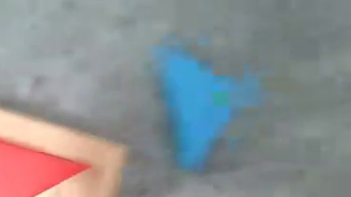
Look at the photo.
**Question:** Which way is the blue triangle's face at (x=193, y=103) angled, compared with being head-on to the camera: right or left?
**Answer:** right

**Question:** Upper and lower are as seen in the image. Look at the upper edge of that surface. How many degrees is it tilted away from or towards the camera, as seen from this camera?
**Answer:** 4 degrees towards

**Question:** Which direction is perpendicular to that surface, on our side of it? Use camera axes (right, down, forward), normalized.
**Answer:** x=0.21, y=0.05, z=-0.98

